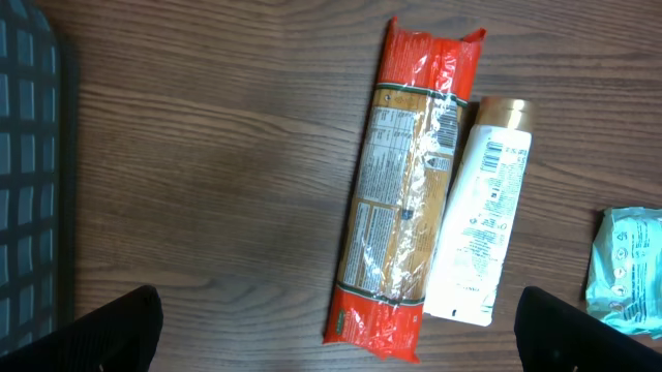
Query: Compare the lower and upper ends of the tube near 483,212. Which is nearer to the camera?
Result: upper
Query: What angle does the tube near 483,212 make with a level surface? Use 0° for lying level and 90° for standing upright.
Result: 8 degrees
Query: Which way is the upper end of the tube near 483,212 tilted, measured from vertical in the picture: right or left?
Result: right
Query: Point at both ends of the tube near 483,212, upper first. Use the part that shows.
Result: 513,98 and 453,323
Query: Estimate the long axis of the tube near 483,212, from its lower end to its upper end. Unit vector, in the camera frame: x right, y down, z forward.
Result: (0.15, -0.96, -0.22)
